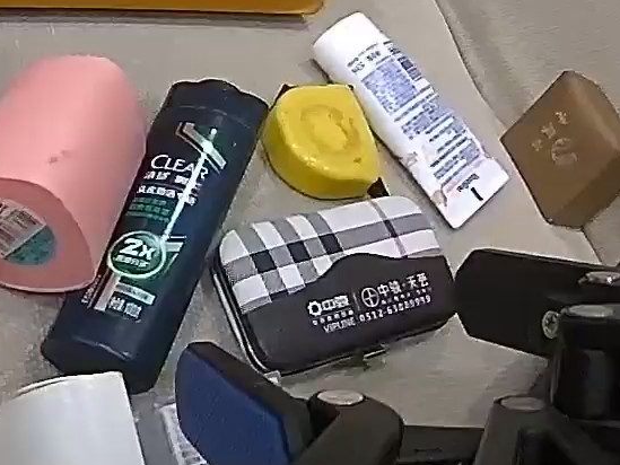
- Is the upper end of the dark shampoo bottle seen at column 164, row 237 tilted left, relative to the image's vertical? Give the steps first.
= Ends: upper column 226, row 80; lower column 96, row 391
Result: no
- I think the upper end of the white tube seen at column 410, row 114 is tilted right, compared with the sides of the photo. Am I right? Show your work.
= Ends: upper column 335, row 21; lower column 481, row 211
Result: no
